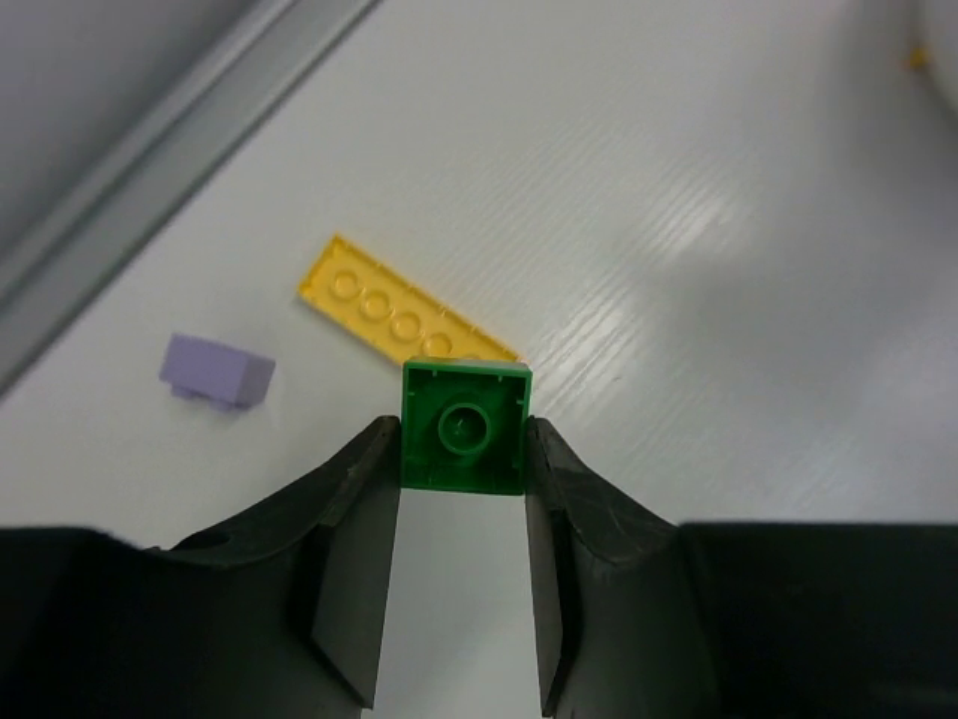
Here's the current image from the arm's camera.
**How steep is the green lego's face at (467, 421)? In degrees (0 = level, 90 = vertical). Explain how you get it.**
Normal (right, down, forward): [-0.03, 0.10, -0.99]
Up: [-0.01, -0.09, -1.00]
Result: 11°.

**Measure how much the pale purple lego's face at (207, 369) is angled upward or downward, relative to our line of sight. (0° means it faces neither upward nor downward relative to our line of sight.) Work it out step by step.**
Normal (right, down, forward): [0.01, -0.10, -0.99]
Result: Up by 5°.

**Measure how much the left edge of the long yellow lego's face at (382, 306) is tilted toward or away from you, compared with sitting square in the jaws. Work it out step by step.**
Normal (right, down, forward): [-0.02, -0.05, -1.00]
Line between the fingertips: [1.00, -0.01, -0.01]
Result: 0°.

